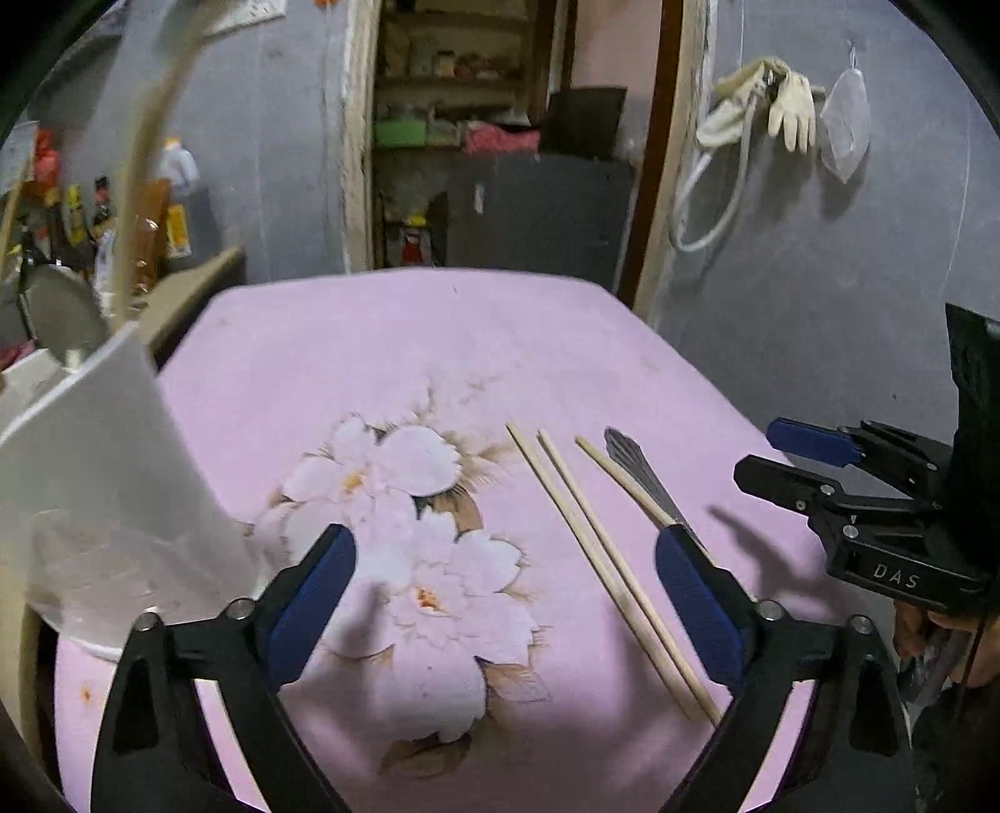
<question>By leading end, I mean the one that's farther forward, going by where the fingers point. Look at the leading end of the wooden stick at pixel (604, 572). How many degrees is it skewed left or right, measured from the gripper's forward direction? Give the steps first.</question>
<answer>Ends: upper (510, 422); lower (694, 718)
Axis, lower to upper (right, down, forward): x=-0.38, y=-0.61, z=0.70
Fingers: x=-0.01, y=-0.23, z=0.97
Result: 25 degrees left</answer>
